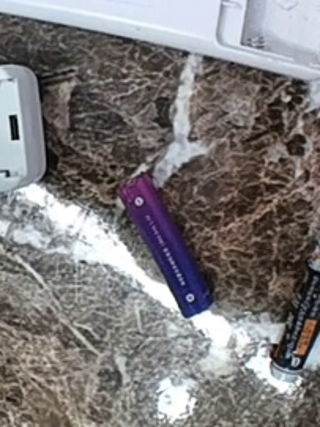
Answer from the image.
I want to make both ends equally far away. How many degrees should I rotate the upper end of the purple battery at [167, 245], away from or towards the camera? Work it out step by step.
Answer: Ends: upper [130, 181]; lower [203, 310]
Axis, lower to upper (right, down, forward): (-0.53, -0.84, -0.11)
Result: turn it 10 deg away from the camera
